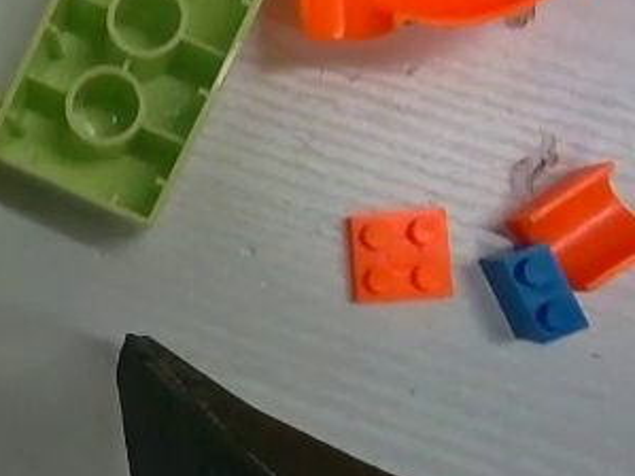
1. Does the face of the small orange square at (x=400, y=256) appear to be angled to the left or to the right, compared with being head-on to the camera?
right
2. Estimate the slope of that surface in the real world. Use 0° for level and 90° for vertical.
2°
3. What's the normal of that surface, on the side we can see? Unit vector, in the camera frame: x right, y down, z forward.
x=0.19, y=-0.03, z=-0.98
